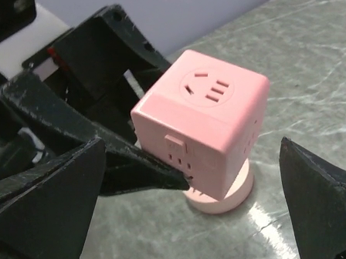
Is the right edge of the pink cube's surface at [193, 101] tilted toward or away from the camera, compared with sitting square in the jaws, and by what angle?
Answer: 2° toward
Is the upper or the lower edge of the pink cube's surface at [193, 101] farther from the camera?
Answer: upper
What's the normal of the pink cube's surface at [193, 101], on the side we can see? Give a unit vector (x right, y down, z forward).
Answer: (-0.11, -0.58, -0.81)
